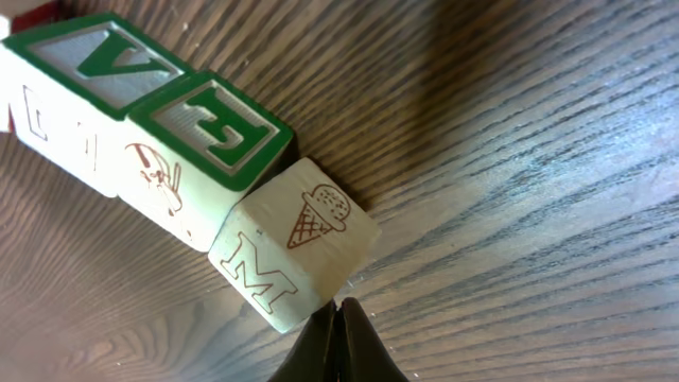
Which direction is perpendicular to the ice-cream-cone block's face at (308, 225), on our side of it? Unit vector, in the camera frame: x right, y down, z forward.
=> (0.50, -0.45, -0.74)
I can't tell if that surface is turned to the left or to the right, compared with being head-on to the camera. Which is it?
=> right
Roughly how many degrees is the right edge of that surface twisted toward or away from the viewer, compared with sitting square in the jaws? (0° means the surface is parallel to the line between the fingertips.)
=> 30 degrees away
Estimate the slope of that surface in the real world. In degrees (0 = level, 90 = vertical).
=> 83 degrees
